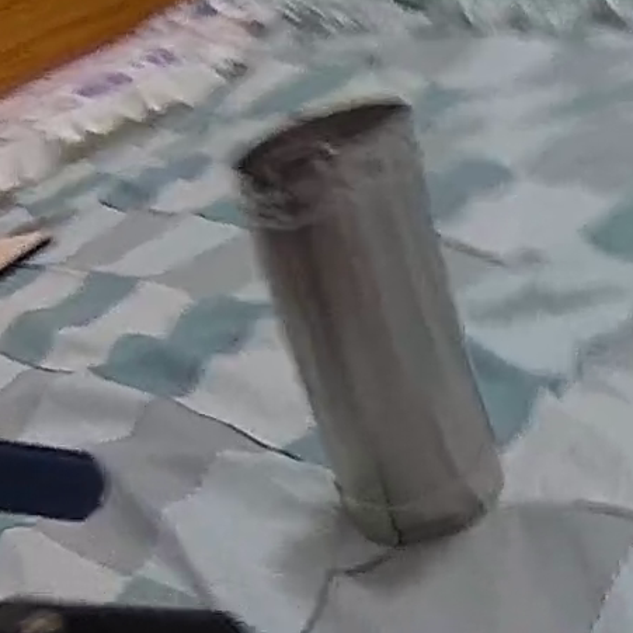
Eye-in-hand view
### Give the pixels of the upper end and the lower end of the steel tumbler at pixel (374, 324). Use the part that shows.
(321, 112) and (439, 535)

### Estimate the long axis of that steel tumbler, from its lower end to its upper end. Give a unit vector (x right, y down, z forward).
(-0.29, -0.88, -0.37)

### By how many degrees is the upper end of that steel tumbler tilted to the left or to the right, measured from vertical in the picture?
To the left by 16°.

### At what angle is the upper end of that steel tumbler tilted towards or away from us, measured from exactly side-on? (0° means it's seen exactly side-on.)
Towards us by 25°.

